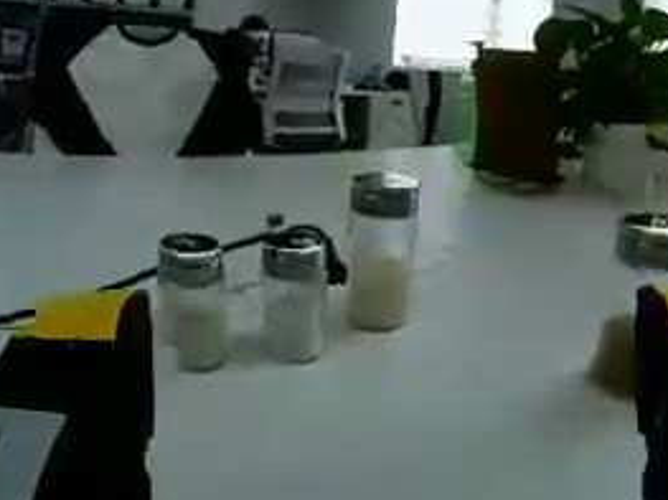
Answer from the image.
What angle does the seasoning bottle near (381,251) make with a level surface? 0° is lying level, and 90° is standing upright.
89 degrees

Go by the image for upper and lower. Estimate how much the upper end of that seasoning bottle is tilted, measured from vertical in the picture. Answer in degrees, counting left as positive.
-4

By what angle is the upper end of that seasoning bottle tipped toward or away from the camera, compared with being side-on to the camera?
toward the camera by 22 degrees

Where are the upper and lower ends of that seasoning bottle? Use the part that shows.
(386,173) and (375,329)

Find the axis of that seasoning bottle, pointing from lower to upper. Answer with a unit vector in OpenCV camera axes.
x=0.05, y=-0.93, z=-0.36

